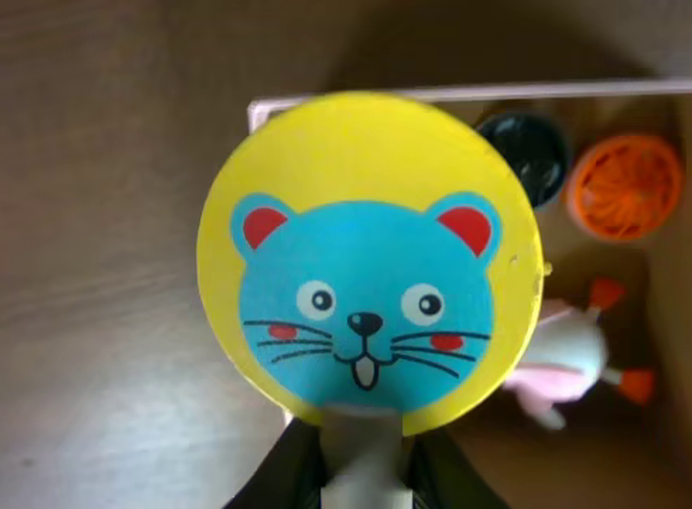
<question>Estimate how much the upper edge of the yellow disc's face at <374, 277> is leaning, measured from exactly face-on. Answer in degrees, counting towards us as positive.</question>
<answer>17</answer>
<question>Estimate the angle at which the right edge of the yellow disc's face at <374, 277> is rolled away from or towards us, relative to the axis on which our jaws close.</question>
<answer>8 degrees towards</answer>
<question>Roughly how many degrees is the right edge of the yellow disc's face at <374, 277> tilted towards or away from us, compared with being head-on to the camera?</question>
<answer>8 degrees towards</answer>
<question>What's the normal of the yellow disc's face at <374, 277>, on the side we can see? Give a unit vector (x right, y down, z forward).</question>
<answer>(-0.19, 0.24, -0.95)</answer>
